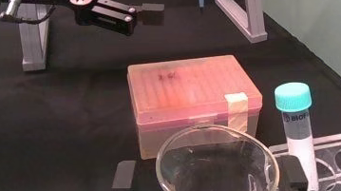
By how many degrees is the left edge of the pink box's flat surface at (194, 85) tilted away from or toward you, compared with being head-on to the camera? Toward by 3°.
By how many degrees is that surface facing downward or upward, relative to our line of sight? Up by 54°.
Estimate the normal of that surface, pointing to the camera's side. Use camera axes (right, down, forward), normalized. (0.00, -0.79, -0.61)
